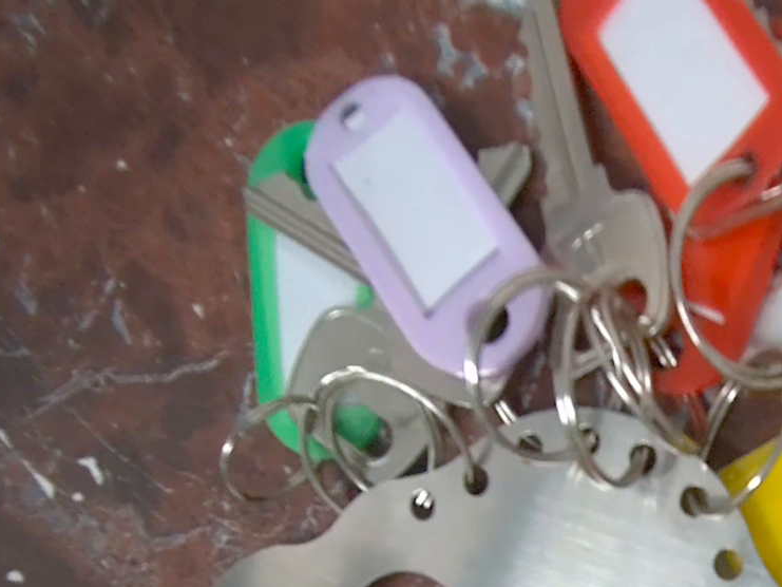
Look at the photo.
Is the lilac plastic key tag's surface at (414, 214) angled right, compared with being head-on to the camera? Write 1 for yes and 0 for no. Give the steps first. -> Normal (right, down, forward): [-0.55, -0.38, -0.75]
Result: 0
